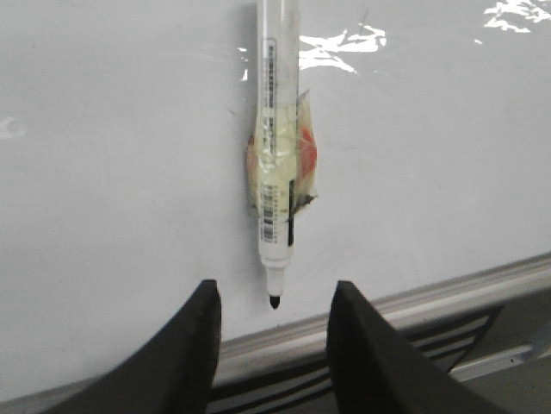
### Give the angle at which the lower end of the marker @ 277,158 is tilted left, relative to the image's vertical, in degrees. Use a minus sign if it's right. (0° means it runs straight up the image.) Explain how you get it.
Ends: lower 273,308; upper 281,0
Result: 1

